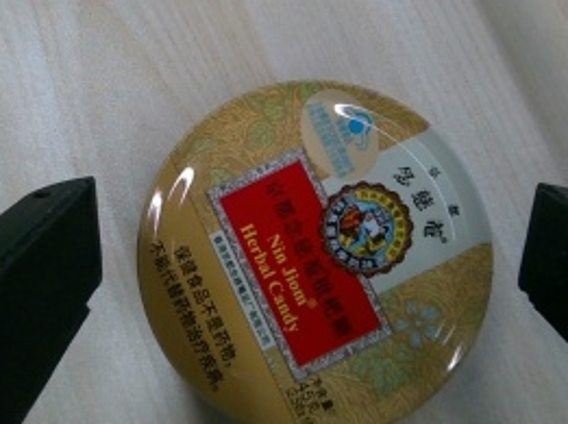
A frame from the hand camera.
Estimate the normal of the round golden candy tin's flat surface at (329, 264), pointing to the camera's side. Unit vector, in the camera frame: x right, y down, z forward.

x=0.03, y=0.00, z=-1.00

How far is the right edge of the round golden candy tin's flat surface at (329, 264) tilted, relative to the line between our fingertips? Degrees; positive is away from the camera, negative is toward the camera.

-1

